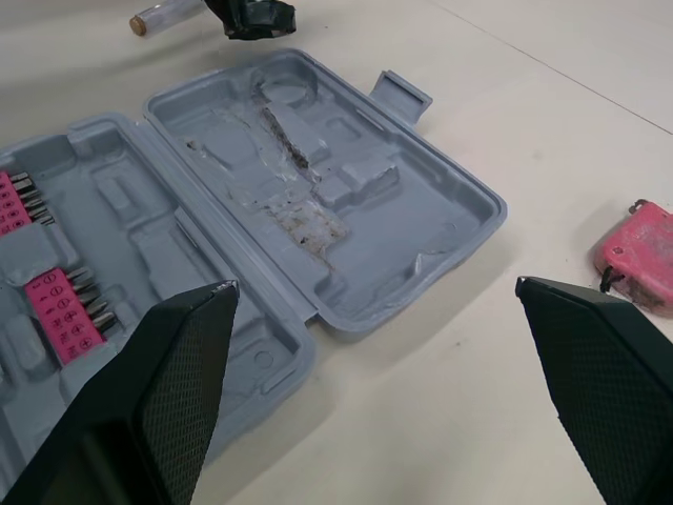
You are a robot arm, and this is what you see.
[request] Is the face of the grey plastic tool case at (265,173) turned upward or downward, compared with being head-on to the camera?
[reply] up
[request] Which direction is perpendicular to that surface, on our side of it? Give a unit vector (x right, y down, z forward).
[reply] (0.06, -0.60, -0.80)
